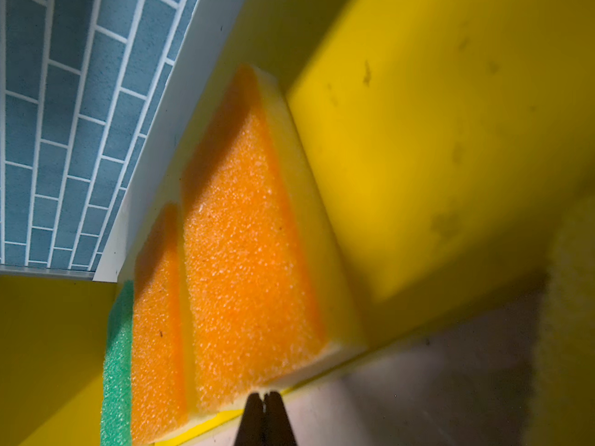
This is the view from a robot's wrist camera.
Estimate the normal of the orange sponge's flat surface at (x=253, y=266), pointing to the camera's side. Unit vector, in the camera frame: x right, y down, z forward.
[-0.72, -0.19, -0.67]
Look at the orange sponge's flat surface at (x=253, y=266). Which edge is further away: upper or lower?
Upper.
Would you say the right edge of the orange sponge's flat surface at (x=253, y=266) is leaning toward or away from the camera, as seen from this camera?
Toward.
